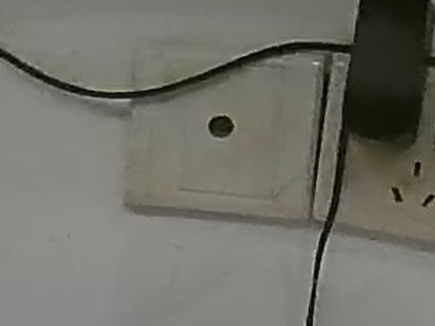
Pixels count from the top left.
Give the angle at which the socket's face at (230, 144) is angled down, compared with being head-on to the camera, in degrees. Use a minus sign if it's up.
-2
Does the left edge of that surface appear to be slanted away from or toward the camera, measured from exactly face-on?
Away
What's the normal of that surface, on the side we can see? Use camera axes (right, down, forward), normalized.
x=-0.21, y=-0.02, z=-0.98
